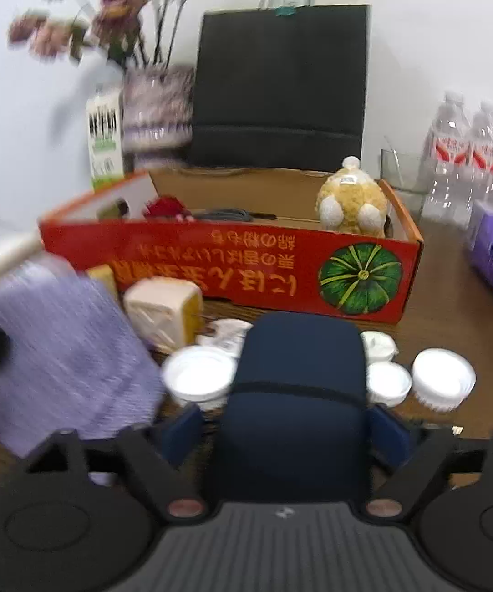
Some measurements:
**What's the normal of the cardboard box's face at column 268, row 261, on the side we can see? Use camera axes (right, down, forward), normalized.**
(-0.23, 0.55, -0.80)

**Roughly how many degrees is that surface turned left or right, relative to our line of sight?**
12° left

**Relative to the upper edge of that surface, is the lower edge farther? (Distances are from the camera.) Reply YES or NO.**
YES

